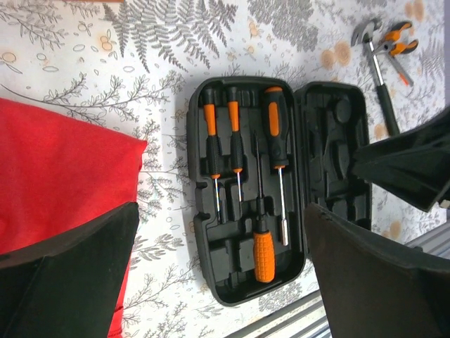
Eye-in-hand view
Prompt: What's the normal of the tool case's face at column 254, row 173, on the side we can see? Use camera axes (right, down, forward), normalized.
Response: x=0.54, y=0.02, z=-0.84

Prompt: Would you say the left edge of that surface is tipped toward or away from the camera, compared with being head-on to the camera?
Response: toward

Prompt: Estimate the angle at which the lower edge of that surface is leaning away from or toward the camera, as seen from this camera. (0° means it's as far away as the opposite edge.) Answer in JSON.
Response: {"direction": "away", "degrees": 3}

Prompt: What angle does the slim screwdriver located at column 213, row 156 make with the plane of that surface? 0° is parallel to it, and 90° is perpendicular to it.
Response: 1°

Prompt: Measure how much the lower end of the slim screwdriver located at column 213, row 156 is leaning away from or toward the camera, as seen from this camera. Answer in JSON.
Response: {"direction": "away", "degrees": 3}

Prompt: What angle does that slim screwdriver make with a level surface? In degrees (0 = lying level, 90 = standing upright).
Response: 1°

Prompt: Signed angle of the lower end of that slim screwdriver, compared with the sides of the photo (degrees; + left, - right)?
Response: -5

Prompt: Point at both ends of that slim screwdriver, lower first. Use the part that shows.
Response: column 219, row 222 and column 207, row 88

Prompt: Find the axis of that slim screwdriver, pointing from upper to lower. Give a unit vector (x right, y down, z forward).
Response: x=0.08, y=0.99, z=0.09

